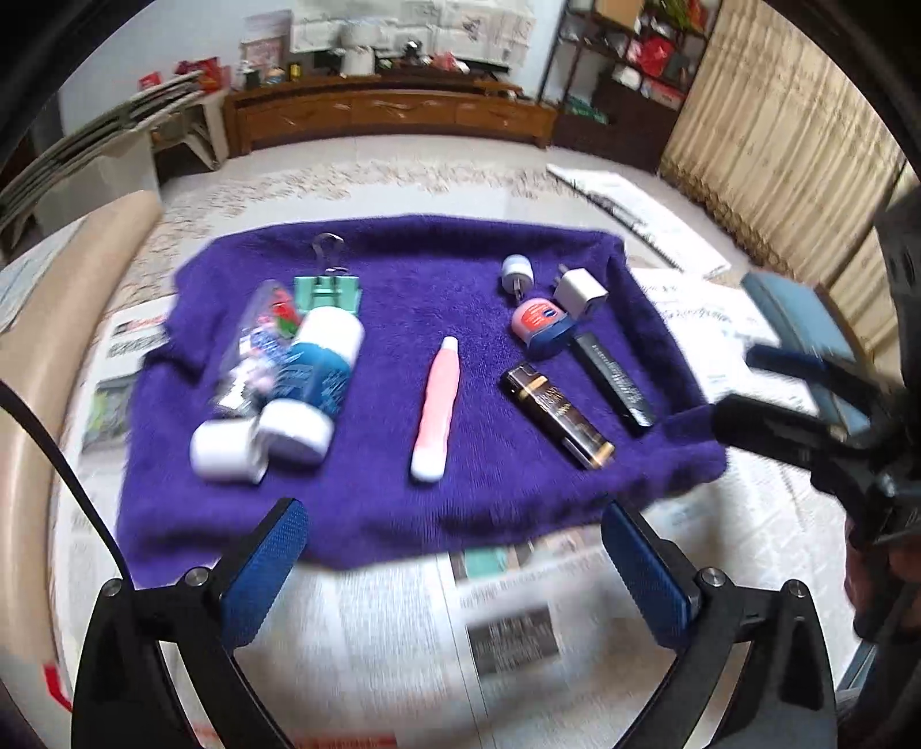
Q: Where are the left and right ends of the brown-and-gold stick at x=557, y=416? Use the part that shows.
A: x=508, y=369 and x=605, y=463
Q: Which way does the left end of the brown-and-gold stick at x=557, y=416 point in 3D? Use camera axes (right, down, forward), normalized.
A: [-0.66, -0.66, 0.36]
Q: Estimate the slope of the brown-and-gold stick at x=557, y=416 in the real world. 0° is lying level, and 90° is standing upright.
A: 1°
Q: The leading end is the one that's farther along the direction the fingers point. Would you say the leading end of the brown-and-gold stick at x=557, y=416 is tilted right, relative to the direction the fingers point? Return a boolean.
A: false
